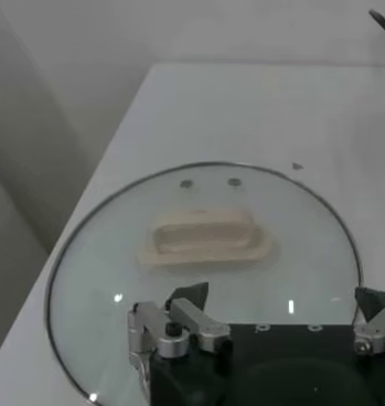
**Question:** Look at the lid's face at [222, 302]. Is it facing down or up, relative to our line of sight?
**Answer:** up

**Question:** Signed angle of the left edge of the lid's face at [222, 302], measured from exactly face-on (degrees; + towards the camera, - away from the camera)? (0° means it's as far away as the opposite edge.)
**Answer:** -5

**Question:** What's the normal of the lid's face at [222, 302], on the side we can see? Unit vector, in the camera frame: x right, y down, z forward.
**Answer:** (-0.12, -0.68, -0.72)

